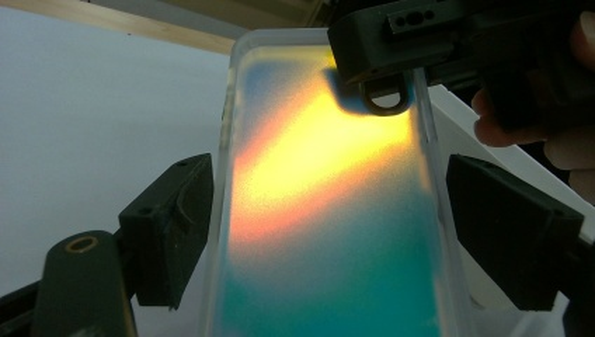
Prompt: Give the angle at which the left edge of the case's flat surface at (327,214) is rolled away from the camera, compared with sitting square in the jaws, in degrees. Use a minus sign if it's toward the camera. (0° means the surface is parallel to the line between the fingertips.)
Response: 2

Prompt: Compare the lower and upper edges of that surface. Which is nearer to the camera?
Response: lower

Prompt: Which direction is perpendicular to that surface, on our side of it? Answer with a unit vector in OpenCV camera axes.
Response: x=-0.03, y=-0.48, z=-0.87

